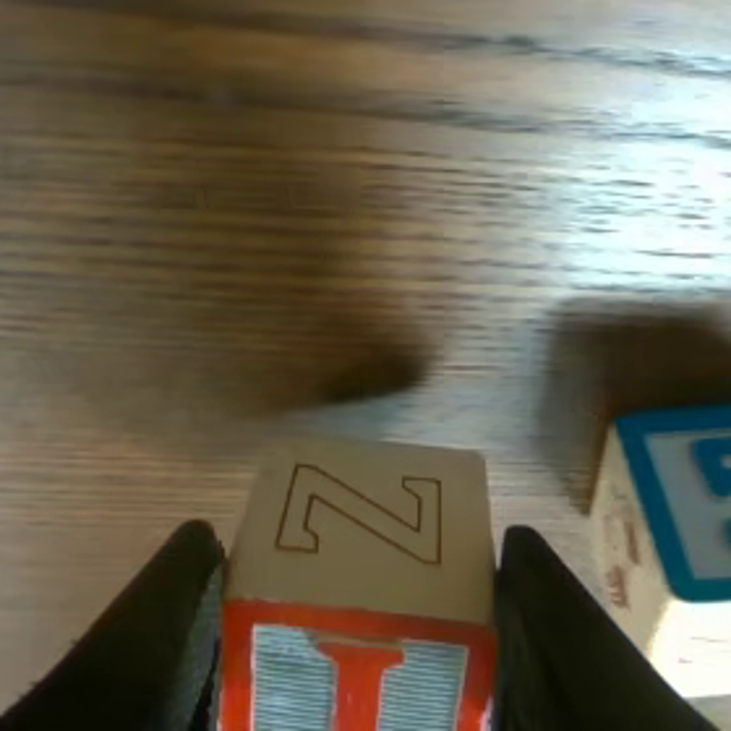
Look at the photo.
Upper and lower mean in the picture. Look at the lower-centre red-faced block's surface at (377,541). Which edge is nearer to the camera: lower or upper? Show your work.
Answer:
Normal (right, down, forward): [0.10, -0.80, -0.59]
Result: Lower
